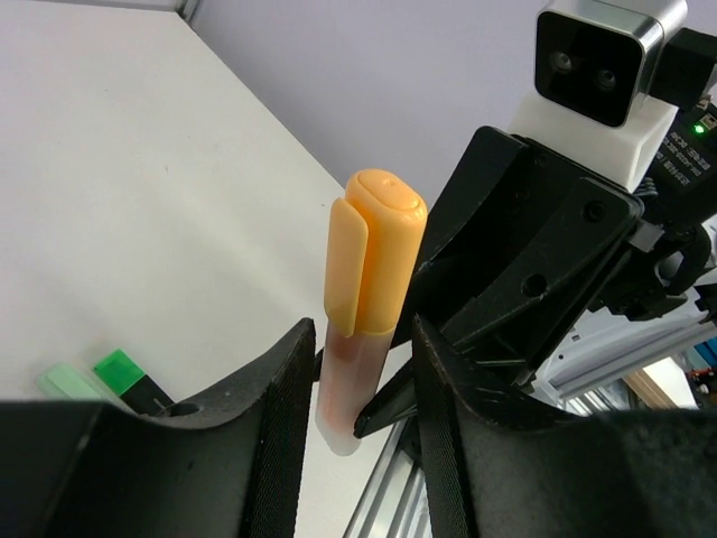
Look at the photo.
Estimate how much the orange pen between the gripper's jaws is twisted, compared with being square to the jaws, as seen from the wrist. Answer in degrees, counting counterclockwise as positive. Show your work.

Ends: upper column 387, row 171; lower column 334, row 453
Axis, lower to upper (right, down, forward): [0.13, -0.77, -0.63]
Fingers: [0.01, -0.77, 0.64]
Result: -9

